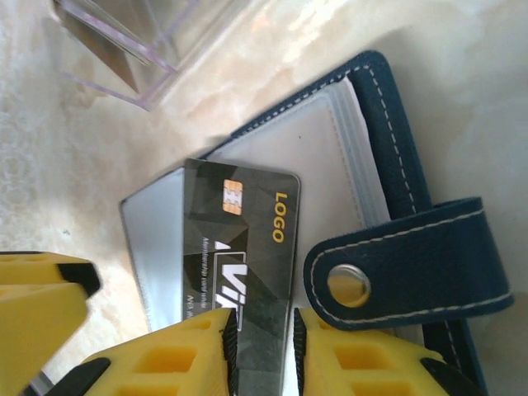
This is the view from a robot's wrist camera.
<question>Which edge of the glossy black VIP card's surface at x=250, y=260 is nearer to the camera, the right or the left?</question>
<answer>right</answer>
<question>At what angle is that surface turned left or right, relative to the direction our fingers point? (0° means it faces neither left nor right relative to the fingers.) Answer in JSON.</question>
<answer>{"direction": "left", "degrees": 31}</answer>
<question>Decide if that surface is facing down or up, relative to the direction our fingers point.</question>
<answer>up</answer>
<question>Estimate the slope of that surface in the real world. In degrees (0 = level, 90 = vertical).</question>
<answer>12°</answer>
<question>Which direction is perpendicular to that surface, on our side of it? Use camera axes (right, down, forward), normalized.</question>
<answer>x=-0.49, y=0.07, z=-0.87</answer>
